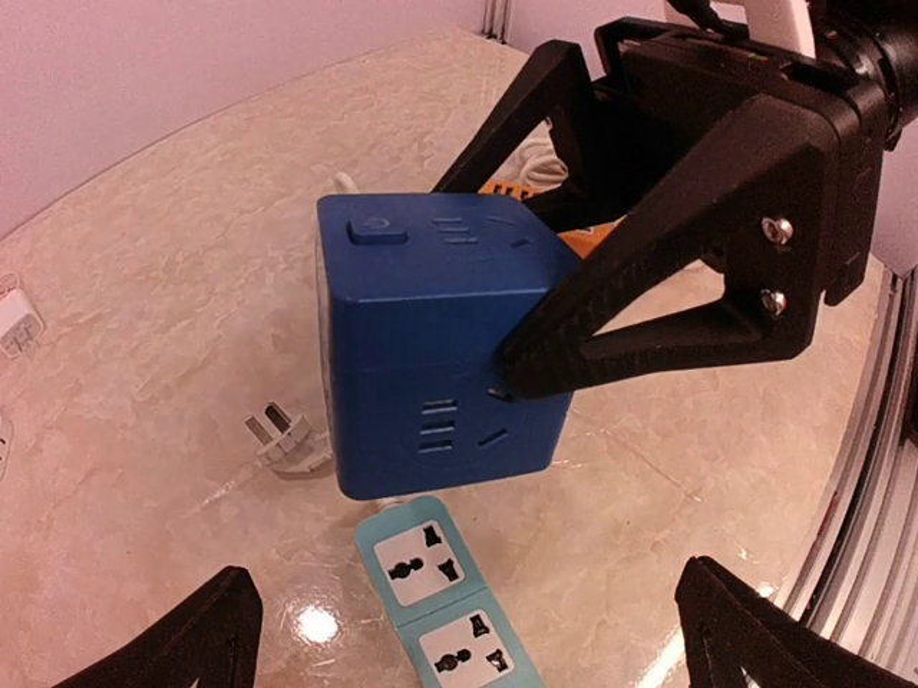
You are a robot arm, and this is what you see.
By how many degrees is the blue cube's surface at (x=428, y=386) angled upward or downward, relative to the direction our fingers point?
5 degrees down
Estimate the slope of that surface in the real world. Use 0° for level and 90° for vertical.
66 degrees
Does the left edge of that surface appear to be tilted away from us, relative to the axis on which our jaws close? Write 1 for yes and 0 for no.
0
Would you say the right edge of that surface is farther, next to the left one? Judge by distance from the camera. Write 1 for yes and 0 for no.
1
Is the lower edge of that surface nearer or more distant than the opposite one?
more distant
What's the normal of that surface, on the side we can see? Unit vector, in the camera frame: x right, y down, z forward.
(0.25, 0.49, -0.83)
